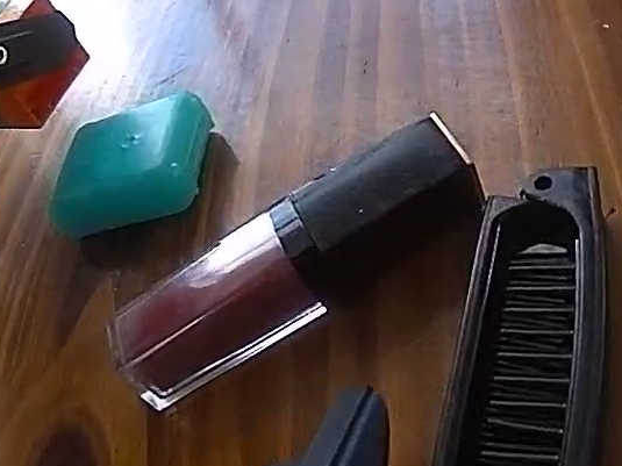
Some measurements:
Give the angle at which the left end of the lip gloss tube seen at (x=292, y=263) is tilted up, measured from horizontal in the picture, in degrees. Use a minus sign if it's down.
-34
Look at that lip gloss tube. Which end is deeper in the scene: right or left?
the left end
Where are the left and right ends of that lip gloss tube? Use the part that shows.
(x=125, y=378) and (x=465, y=152)
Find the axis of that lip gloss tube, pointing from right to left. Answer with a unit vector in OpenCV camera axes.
x=-0.83, y=0.54, z=0.12
